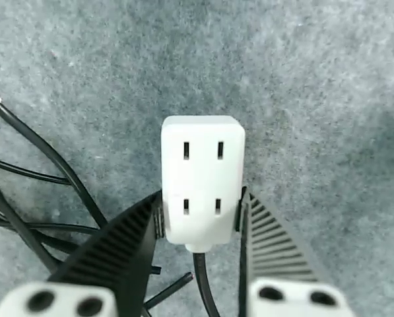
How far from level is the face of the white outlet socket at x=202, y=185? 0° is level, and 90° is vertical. 4 degrees
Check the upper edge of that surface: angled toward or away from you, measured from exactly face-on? toward
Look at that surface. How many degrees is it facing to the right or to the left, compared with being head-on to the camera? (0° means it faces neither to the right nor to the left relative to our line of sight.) 2 degrees right
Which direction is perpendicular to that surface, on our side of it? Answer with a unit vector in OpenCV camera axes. (0.01, 0.33, -0.94)
